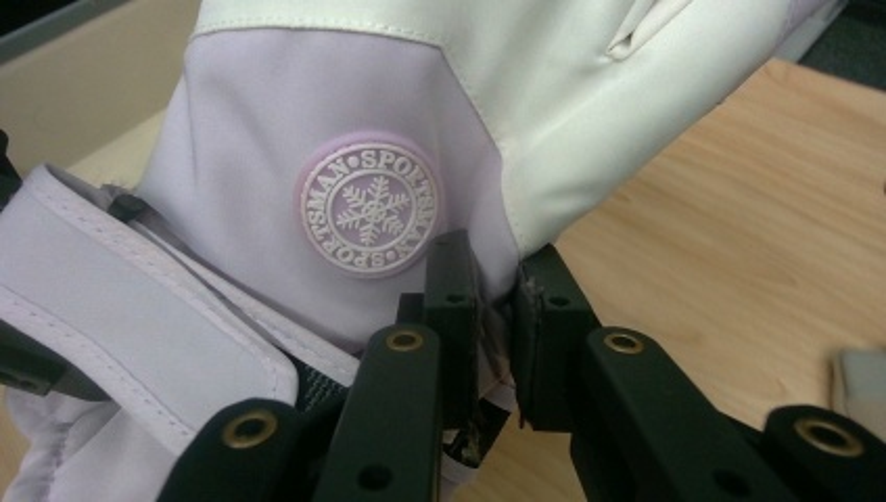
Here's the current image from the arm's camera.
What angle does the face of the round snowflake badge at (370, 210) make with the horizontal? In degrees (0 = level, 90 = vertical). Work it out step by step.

Normal (right, down, forward): x=0.17, y=0.46, z=-0.87
Up: x=-0.07, y=-0.53, z=-0.84
Result: 61°

